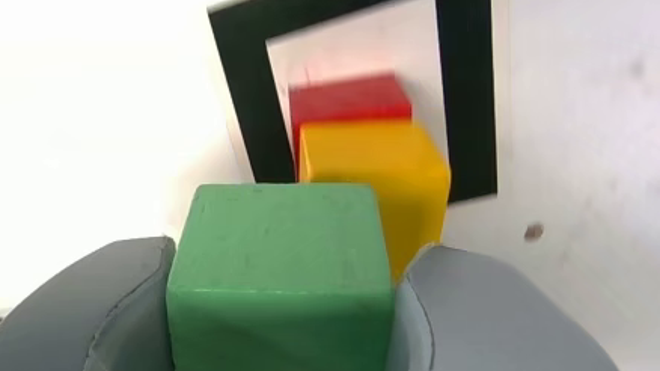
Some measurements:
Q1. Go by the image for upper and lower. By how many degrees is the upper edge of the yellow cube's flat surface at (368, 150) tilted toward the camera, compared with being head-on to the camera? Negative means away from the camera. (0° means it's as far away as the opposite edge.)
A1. -67

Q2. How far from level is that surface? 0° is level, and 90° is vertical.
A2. 89°

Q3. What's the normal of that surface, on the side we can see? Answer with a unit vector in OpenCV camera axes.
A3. x=0.04, y=-0.89, z=-0.45

